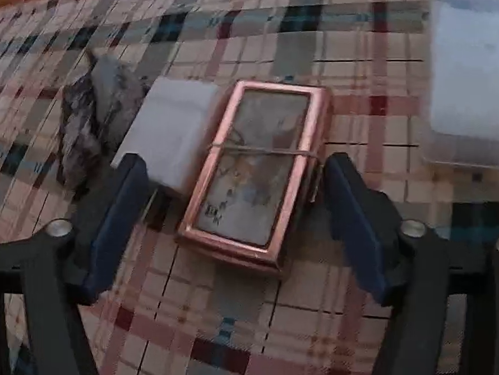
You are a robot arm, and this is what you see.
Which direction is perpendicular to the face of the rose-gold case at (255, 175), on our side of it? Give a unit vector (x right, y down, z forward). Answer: x=-0.23, y=-0.31, z=-0.92
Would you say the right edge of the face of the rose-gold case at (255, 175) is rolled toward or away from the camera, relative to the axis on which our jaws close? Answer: toward
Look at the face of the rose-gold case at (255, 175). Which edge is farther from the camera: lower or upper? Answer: upper
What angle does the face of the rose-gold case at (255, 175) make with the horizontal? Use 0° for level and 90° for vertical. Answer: 4°
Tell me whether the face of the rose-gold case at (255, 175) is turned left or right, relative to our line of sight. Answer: left
